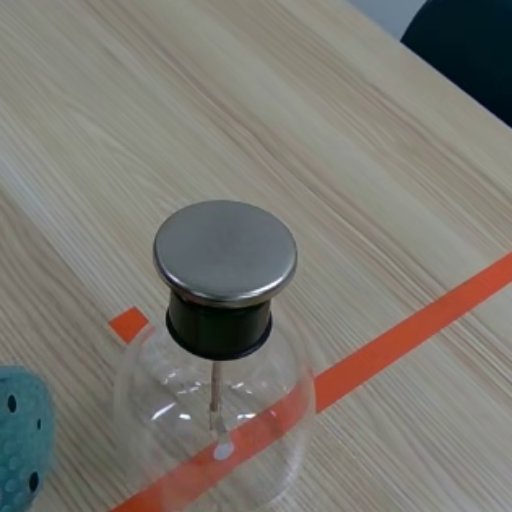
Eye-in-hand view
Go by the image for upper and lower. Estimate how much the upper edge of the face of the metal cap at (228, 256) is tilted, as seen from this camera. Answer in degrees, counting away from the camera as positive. 44
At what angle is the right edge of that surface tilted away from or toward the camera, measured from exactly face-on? Away by 2 degrees.
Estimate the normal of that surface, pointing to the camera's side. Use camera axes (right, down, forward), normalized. [0.05, -0.69, -0.72]
